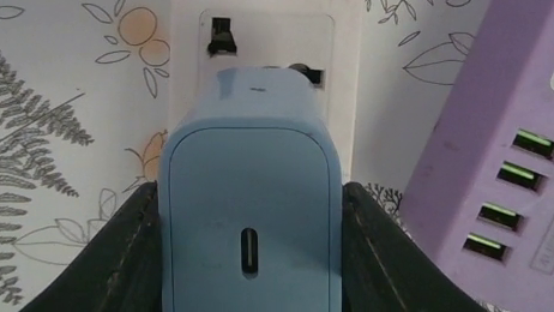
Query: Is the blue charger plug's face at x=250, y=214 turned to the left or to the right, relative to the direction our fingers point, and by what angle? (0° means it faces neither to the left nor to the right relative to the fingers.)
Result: 0°
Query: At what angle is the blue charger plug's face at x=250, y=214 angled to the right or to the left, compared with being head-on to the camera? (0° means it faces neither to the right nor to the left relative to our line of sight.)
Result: 0°
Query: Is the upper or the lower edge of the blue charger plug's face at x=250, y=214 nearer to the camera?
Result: upper
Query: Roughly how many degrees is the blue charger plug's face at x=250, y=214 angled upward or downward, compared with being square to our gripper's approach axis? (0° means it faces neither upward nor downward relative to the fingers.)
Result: 18° up
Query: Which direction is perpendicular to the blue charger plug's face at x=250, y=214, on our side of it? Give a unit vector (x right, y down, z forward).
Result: (0.05, 0.36, -0.93)
